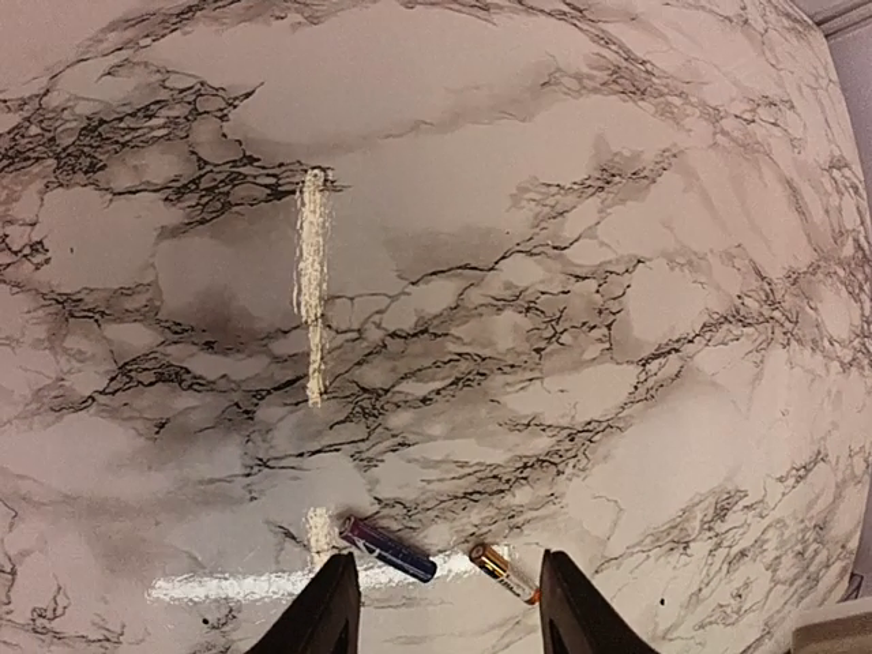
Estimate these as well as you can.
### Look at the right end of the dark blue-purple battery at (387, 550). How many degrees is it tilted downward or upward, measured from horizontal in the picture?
28 degrees downward

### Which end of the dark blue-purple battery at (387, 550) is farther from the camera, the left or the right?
the right end

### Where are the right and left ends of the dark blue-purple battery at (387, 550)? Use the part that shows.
(434, 574) and (341, 524)

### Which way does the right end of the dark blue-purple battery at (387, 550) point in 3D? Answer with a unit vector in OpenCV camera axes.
[0.75, 0.61, 0.26]

